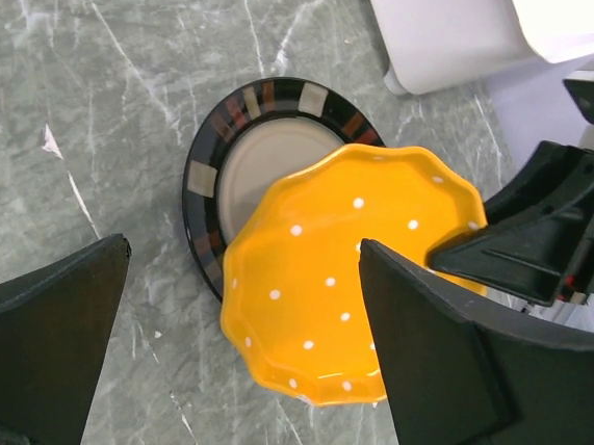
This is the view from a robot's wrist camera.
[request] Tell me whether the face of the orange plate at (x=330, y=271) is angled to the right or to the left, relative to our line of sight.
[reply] to the right
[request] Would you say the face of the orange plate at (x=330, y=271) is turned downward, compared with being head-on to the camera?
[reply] yes
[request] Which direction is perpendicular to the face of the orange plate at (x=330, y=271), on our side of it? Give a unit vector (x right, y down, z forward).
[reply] (0.27, 0.31, -0.91)
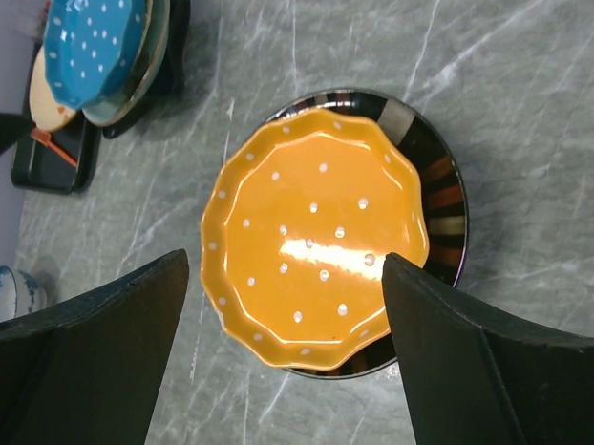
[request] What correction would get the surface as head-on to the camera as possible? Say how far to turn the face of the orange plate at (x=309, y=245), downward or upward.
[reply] turn it 7 degrees downward
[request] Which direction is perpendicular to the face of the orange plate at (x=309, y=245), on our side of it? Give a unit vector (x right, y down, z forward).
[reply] (-0.53, -0.16, -0.83)
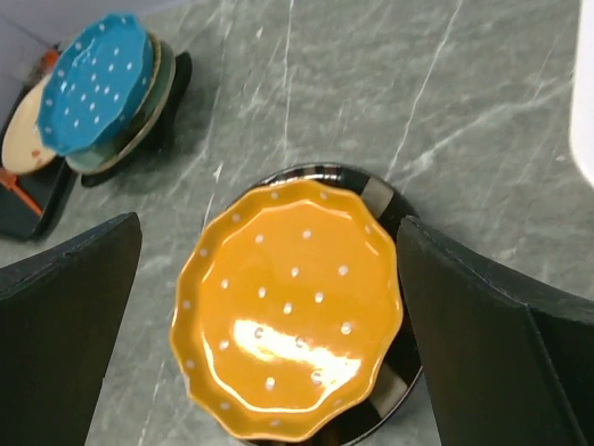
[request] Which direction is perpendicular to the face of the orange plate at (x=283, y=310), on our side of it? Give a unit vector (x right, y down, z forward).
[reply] (-0.45, -0.37, -0.81)
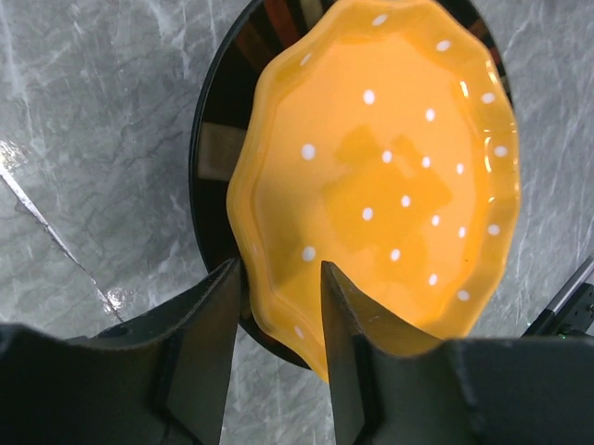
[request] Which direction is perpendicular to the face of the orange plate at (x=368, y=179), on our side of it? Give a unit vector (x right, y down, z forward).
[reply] (0.50, 0.12, -0.86)
